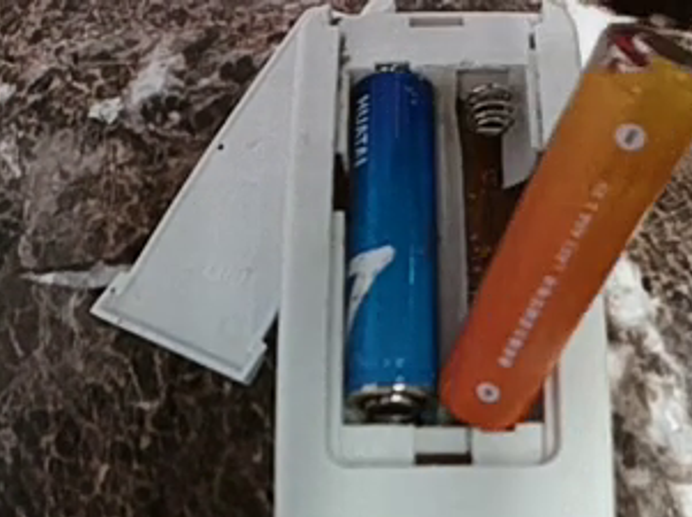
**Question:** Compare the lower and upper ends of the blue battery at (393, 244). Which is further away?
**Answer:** upper

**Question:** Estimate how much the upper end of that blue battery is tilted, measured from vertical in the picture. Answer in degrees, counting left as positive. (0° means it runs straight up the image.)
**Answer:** 0

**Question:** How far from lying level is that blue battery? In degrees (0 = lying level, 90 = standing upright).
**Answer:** 1 deg

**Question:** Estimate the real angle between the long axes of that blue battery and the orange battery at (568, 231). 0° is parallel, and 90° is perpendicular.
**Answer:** 61 deg

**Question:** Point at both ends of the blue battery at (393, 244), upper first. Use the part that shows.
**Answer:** (392, 67) and (395, 421)

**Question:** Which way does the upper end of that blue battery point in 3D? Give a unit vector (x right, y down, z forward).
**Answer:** x=0.01, y=-0.89, z=0.45

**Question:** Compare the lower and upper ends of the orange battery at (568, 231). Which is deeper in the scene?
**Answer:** lower

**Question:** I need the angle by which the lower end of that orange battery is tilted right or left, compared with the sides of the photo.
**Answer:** left by 27 deg

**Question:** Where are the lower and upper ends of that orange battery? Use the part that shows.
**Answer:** (470, 425) and (667, 39)

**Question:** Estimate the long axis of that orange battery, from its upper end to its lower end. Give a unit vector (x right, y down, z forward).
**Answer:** x=-0.23, y=0.80, z=0.55

